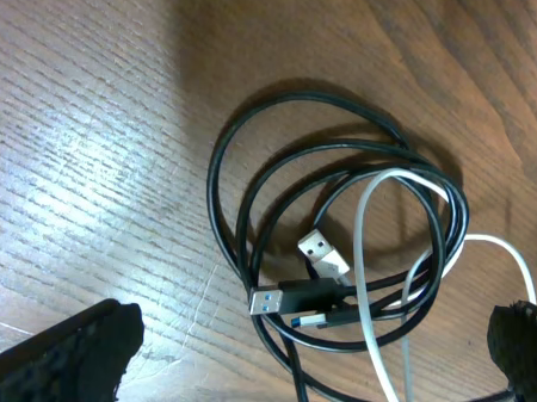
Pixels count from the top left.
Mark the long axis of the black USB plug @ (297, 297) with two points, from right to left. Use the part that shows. (345, 292) and (249, 302)
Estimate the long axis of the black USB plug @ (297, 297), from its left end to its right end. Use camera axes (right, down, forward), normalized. [0.96, 0.00, 0.26]
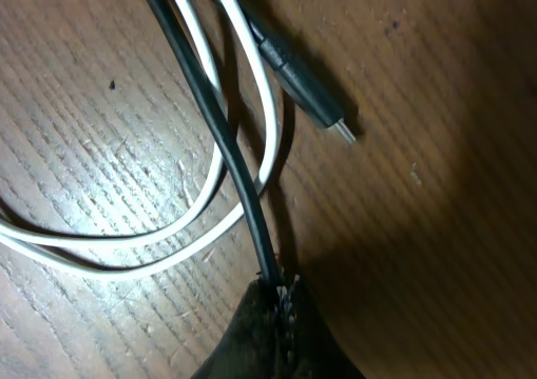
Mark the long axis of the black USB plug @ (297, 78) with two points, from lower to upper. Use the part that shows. (351, 144) and (239, 6)
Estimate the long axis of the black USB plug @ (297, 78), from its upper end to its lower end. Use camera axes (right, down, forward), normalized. [0.64, 0.77, 0.05]
